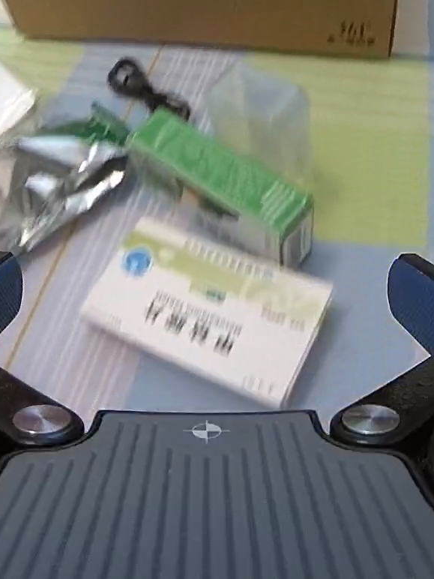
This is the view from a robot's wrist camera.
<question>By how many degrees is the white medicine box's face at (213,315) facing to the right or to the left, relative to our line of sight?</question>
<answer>left by 8°</answer>
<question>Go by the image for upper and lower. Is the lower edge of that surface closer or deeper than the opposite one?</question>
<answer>closer</answer>
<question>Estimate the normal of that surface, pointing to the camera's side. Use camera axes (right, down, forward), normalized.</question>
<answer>(-0.12, -0.42, -0.90)</answer>
